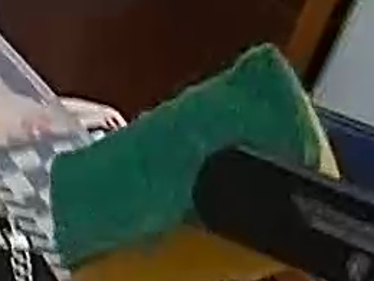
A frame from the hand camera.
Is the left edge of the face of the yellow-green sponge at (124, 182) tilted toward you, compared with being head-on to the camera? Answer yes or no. no
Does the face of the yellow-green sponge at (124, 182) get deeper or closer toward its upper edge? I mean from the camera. deeper
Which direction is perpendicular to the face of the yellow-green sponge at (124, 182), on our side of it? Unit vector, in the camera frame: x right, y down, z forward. [-0.44, -0.27, -0.86]
